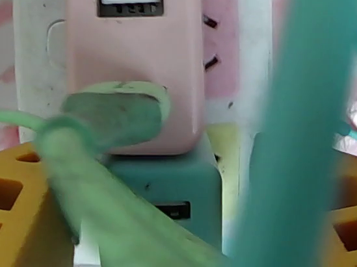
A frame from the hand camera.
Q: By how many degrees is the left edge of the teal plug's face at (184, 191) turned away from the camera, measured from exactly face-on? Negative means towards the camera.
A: -5
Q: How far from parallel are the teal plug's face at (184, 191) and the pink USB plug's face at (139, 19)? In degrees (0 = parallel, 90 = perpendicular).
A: 8 deg
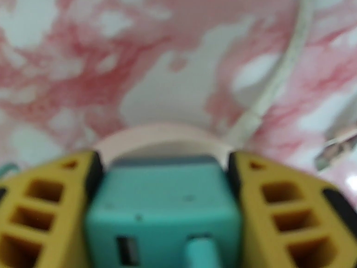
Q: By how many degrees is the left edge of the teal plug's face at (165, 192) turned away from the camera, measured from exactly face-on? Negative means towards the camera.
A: 6
